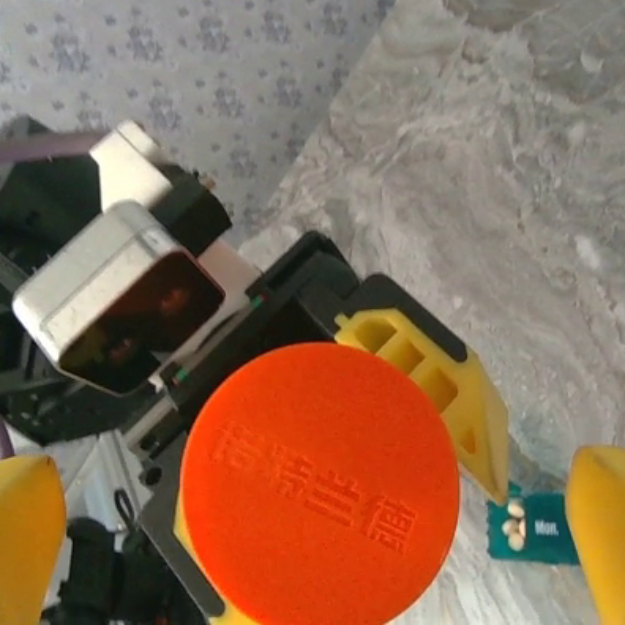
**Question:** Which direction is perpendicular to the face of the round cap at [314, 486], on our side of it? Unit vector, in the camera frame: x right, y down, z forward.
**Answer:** [-0.02, -0.20, -0.98]

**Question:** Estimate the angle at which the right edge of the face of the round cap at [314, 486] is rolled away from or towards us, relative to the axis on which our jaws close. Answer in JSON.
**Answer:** {"direction": "towards", "degrees": 1}

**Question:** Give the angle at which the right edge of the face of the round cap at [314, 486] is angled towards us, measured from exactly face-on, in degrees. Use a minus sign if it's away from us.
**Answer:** 1

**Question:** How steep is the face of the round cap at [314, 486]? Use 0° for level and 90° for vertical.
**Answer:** 46 degrees

